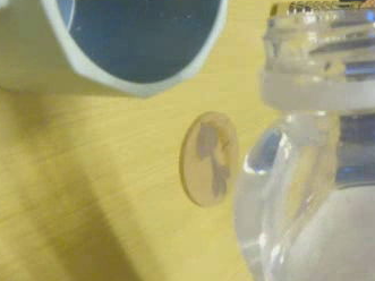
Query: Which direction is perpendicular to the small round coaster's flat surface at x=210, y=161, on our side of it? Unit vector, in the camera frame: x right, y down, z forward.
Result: (0.80, 0.03, -0.60)
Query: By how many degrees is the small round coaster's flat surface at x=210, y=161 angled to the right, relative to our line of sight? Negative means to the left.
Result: 57
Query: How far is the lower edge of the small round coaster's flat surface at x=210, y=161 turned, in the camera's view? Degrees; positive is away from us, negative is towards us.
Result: 5
